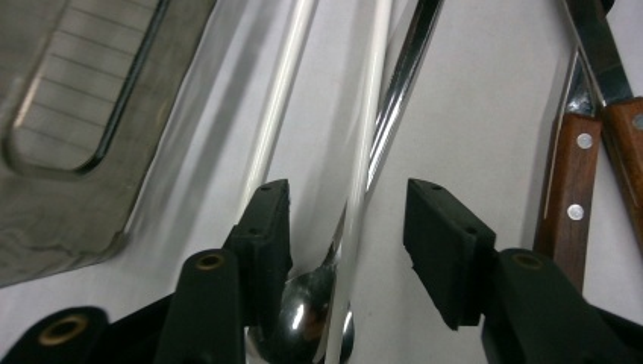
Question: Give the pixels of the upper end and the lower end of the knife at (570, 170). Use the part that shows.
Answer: (582, 50) and (559, 285)

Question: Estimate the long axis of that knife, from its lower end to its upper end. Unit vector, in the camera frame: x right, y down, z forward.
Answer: x=0.19, y=-0.97, z=0.13

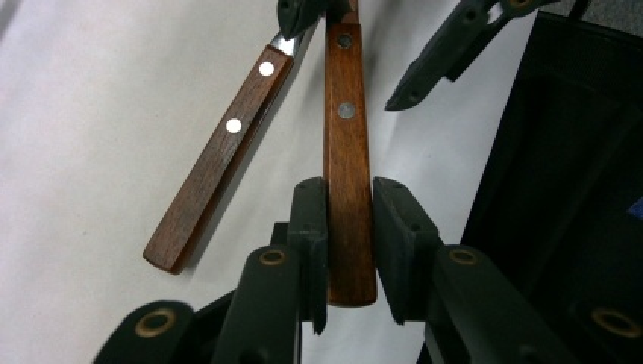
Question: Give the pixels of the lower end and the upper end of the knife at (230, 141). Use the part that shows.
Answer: (158, 267) and (302, 18)

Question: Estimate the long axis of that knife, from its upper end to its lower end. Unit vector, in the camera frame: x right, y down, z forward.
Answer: x=-0.47, y=0.88, z=-0.10

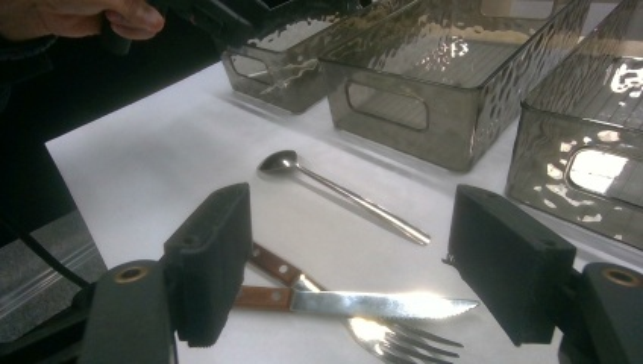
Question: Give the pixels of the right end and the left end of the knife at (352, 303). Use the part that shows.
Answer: (477, 310) and (236, 296)

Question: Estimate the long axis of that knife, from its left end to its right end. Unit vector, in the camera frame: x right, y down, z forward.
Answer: x=0.99, y=0.01, z=-0.14

